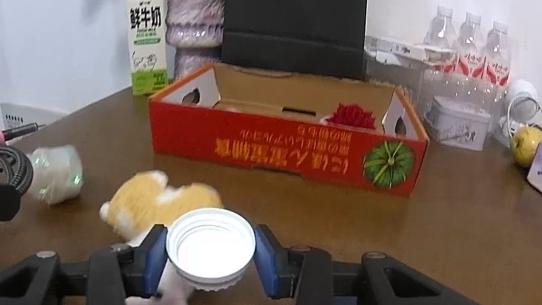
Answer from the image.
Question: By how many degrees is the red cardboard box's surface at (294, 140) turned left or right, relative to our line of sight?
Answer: 8 degrees left

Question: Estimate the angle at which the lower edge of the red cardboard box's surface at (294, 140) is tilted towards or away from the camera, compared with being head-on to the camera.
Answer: 25 degrees away from the camera

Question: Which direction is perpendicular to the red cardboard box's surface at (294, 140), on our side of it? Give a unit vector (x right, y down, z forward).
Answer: [-0.19, 0.45, -0.87]

